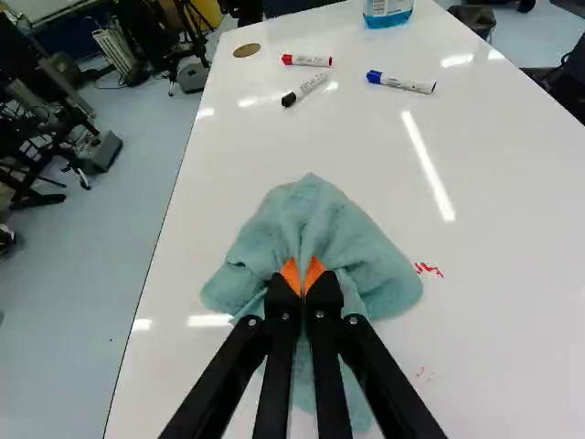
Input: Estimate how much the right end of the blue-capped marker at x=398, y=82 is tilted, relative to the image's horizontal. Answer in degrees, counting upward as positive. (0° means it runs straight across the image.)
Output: -13
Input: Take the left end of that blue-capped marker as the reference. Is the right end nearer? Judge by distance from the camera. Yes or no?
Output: yes
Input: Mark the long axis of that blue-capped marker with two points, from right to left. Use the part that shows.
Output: x=433, y=91 and x=366, y=75
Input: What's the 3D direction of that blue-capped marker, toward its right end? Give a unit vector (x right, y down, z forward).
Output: x=0.77, y=0.46, z=-0.44
